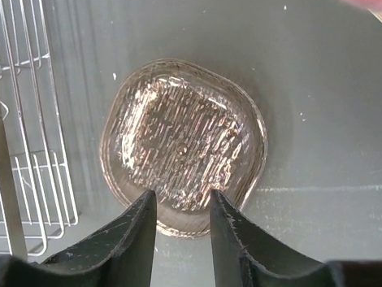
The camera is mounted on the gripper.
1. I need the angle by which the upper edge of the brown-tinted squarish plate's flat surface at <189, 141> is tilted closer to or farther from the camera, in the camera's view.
closer by 7°
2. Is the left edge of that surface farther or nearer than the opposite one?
farther
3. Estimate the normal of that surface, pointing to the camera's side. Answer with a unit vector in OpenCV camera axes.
(-0.37, 0.11, -0.92)
